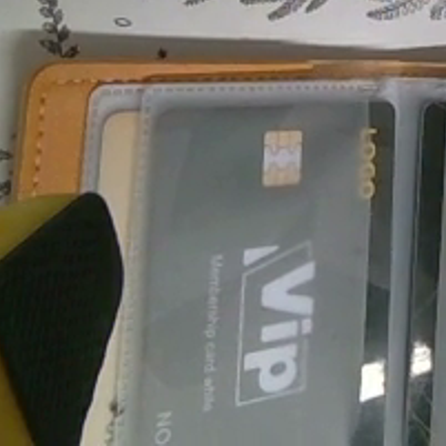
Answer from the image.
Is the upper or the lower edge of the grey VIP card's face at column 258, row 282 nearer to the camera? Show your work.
Normal (right, down, forward): [0.36, 0.23, -0.90]
Result: Upper.
